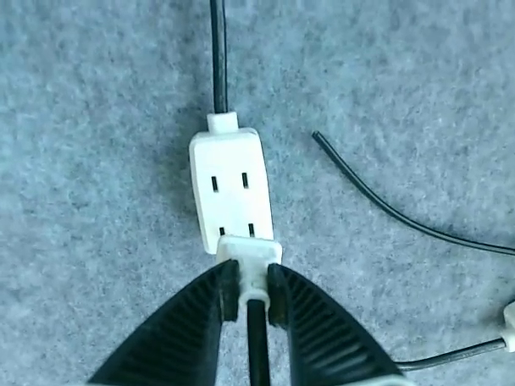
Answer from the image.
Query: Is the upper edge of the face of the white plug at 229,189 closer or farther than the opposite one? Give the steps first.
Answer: Normal (right, down, forward): x=0.07, y=0.22, z=-0.97
Result: Closer
